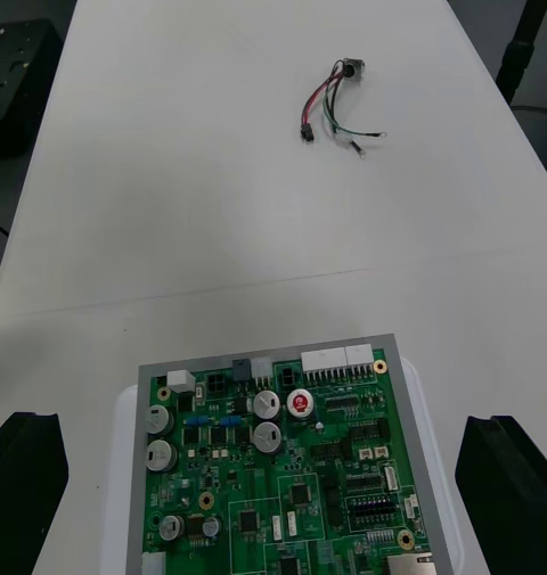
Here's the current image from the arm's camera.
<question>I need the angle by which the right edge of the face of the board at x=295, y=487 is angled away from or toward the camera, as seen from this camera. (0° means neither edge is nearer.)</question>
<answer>4° toward</answer>
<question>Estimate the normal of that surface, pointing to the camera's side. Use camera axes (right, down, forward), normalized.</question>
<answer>(-0.11, -0.37, -0.92)</answer>
